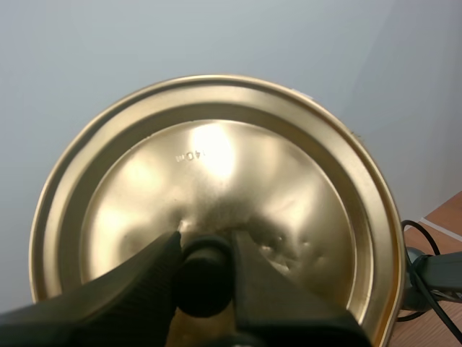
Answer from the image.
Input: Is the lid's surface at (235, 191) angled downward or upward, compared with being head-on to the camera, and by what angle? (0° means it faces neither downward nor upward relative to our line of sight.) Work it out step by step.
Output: Normal (right, down, forward): [-0.05, 0.00, -1.00]
Result: 4 degrees down
